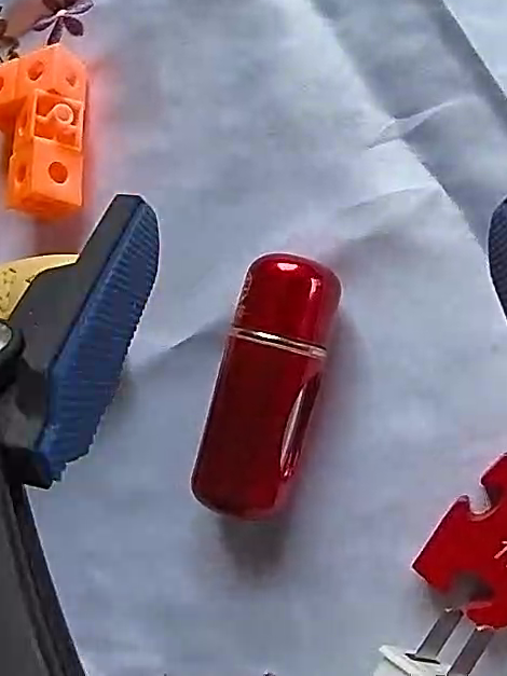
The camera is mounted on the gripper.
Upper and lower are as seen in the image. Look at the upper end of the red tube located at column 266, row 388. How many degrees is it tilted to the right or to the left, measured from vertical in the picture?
to the right by 13 degrees

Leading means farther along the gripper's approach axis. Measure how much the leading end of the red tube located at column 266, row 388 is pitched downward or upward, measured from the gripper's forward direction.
upward by 46 degrees

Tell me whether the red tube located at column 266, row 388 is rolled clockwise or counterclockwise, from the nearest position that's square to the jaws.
clockwise

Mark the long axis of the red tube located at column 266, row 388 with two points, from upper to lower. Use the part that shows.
column 296, row 256 and column 236, row 517

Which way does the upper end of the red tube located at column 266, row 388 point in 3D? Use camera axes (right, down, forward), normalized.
[0.22, -0.97, 0.01]

